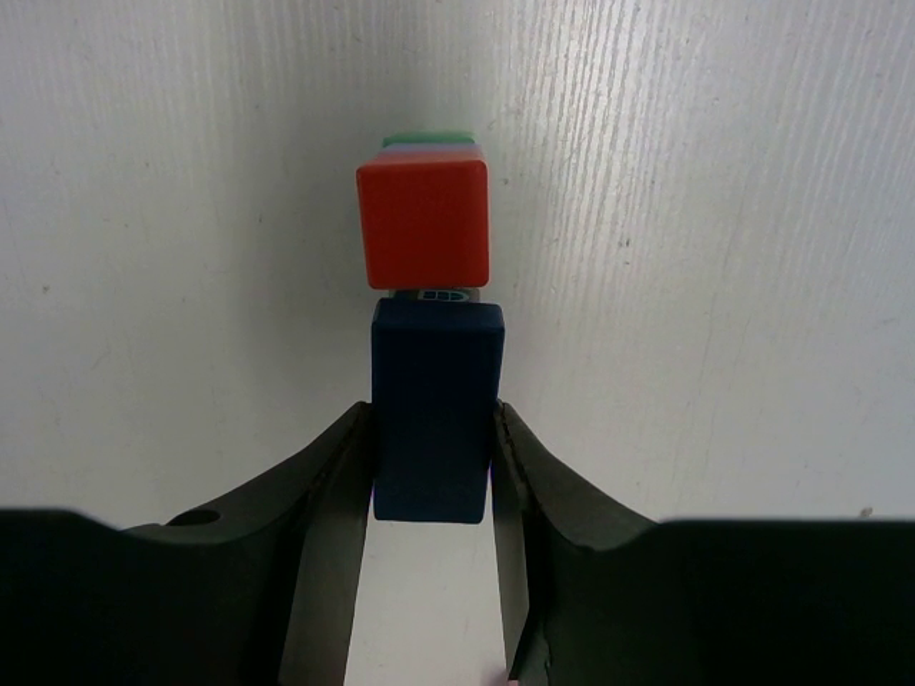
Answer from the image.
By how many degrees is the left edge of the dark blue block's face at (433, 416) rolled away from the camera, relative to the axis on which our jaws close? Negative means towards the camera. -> -3
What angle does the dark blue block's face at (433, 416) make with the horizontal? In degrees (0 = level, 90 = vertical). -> 4°
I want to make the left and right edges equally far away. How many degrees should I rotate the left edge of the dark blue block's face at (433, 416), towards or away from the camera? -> 0°
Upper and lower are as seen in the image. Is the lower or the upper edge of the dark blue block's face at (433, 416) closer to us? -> the upper edge
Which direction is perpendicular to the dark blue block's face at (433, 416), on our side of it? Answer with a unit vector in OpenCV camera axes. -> (0.04, 0.40, -0.92)
